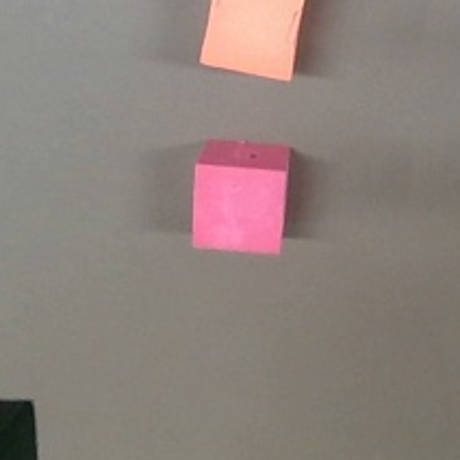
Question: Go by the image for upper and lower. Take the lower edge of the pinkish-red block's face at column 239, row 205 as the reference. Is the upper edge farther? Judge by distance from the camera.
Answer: No

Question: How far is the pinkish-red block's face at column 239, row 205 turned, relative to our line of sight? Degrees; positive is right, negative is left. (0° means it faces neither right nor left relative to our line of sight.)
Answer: -7

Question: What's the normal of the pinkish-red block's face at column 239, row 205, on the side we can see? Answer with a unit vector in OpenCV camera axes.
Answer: (-0.13, 0.35, -0.93)

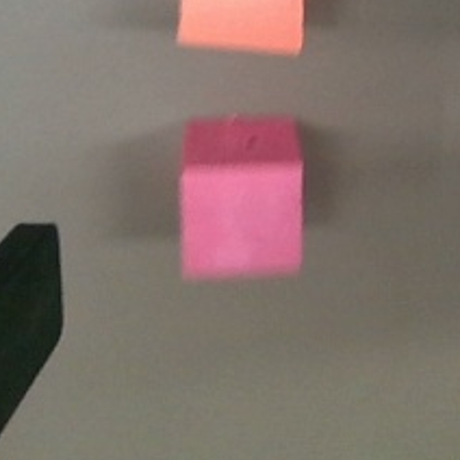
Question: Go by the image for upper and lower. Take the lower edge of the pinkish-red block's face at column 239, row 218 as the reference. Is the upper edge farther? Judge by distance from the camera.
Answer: No

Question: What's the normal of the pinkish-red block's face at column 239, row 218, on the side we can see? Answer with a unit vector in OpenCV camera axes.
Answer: (0.00, 0.50, -0.86)

